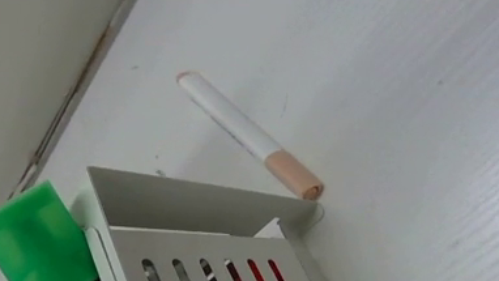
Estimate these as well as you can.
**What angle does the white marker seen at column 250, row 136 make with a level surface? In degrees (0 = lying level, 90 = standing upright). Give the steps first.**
Ends: right column 318, row 198; left column 179, row 73
Axis, left to right (right, down, forward): (0.56, 0.50, -0.67)
Up: (-0.66, -0.18, -0.73)
Result: 1°

